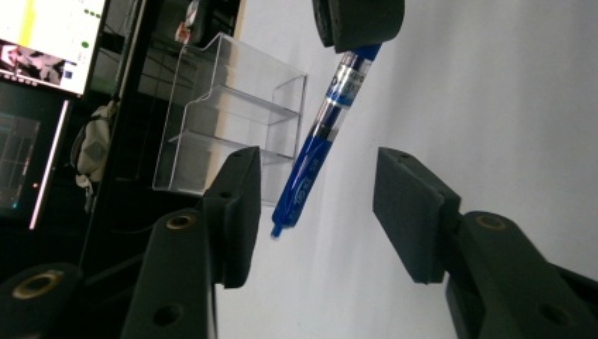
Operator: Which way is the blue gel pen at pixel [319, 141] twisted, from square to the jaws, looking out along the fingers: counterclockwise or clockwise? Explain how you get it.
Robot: Ends: lower [275, 237]; upper [365, 38]
Axis, upper to lower (right, down, forward): [-0.38, 0.85, 0.37]
Fingers: [0.00, -0.32, 0.95]
Result: Clockwise.
